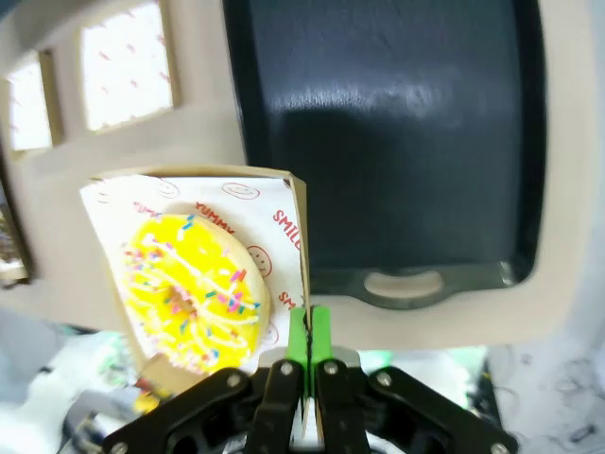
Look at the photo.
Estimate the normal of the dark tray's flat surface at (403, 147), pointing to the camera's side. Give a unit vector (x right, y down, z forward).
[-0.19, 0.39, -0.90]
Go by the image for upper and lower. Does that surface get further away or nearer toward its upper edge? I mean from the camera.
Nearer
